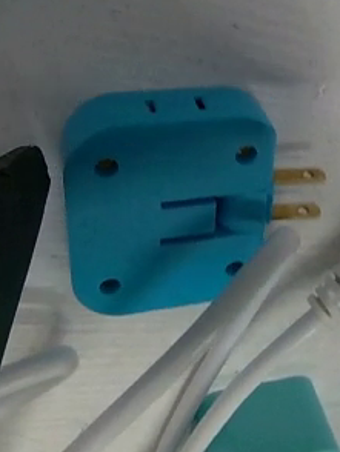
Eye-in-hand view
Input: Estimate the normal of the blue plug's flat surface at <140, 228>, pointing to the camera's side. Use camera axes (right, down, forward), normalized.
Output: x=0.17, y=0.62, z=-0.76
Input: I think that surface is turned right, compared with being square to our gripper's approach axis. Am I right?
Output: yes
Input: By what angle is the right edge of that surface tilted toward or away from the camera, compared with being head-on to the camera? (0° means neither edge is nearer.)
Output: 10 degrees away from the camera
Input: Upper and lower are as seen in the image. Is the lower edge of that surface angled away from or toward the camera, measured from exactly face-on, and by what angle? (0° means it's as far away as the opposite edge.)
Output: 39 degrees away from the camera
